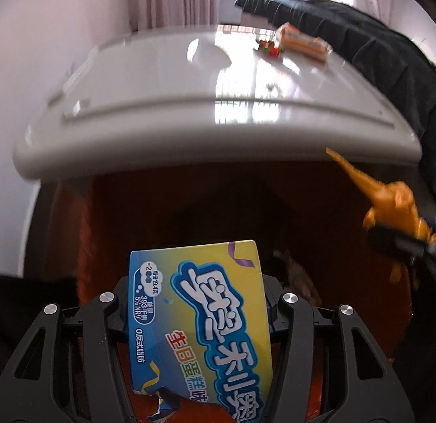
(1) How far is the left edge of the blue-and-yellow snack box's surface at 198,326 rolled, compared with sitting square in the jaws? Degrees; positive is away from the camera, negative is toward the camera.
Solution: 3
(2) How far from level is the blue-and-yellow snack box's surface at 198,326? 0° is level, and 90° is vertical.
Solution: 5 degrees
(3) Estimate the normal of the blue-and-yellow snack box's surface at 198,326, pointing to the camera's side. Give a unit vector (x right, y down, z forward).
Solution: [0.04, -0.51, -0.86]
